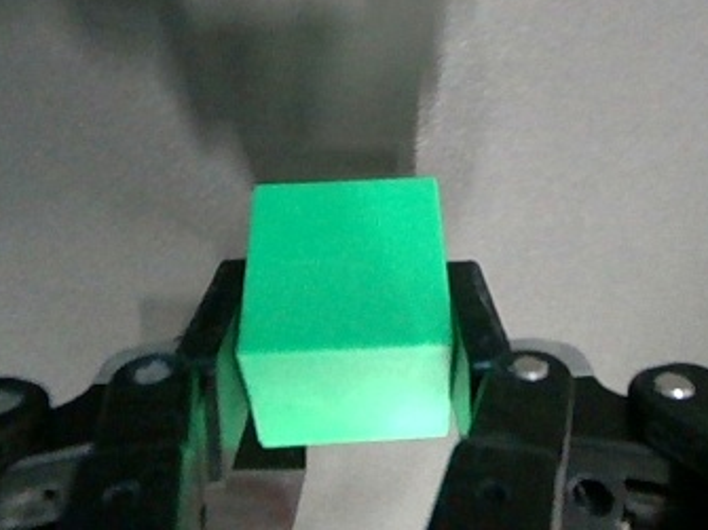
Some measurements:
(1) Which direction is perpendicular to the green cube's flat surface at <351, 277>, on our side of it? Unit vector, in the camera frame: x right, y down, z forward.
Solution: (-0.05, -0.51, -0.86)
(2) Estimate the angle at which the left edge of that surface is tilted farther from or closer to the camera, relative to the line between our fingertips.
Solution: 1° closer to the camera
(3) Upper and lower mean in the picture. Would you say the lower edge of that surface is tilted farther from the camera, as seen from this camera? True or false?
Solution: False
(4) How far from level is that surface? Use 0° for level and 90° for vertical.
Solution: 84°
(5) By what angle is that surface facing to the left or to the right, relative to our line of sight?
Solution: 4° to the left
